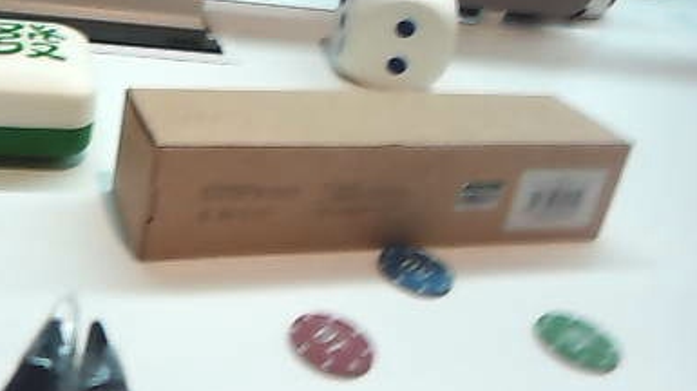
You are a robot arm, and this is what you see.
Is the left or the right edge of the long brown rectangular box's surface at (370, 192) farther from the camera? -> the right edge
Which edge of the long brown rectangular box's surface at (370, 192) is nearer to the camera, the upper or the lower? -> the upper edge
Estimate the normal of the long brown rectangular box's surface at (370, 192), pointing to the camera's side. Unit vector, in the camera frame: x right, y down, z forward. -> (0.45, 0.51, -0.73)
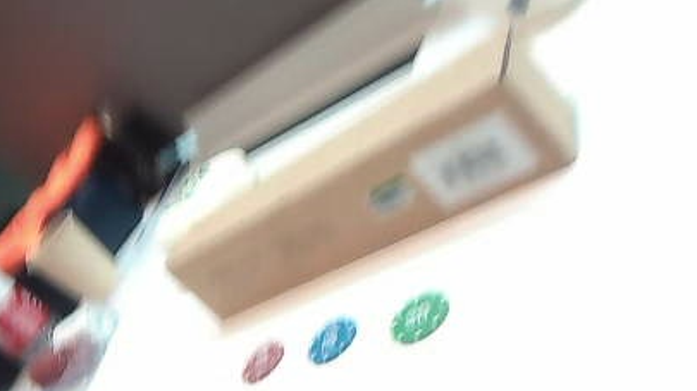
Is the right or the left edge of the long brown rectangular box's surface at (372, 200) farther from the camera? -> the left edge
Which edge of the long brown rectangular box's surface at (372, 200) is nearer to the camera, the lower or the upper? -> the upper edge
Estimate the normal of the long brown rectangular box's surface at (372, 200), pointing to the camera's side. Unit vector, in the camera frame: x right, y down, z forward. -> (-0.22, 0.60, -0.77)
